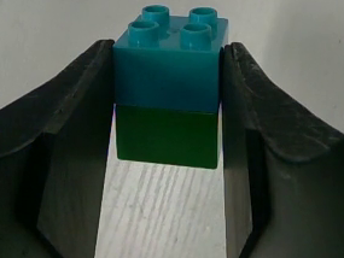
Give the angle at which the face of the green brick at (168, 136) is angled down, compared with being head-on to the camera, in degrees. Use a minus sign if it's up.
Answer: 34
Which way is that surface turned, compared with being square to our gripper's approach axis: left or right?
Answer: left
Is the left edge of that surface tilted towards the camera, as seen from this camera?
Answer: no
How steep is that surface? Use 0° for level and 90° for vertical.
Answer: 28 deg
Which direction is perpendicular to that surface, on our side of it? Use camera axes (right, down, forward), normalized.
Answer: [-0.15, 0.54, -0.83]
